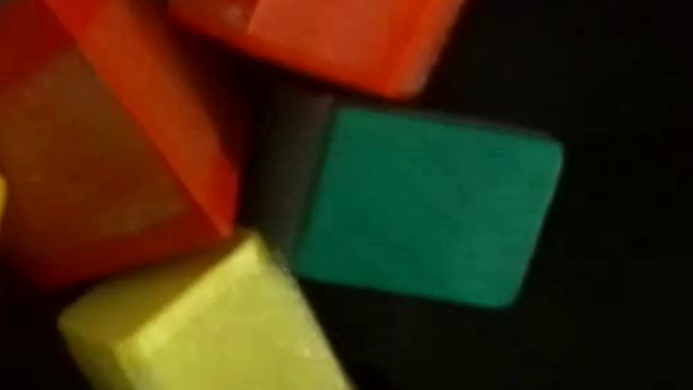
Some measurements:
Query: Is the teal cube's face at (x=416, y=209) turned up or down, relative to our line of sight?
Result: down
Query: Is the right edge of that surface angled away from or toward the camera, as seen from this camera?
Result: away
